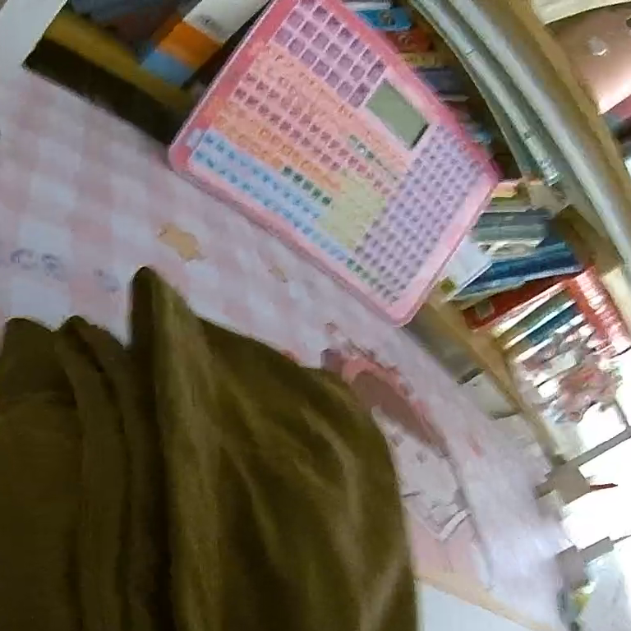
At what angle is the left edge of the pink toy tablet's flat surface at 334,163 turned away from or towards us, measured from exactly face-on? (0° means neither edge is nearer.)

Towards by 36°.

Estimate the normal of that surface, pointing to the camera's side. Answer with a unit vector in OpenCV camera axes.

[0.54, 0.34, -0.77]

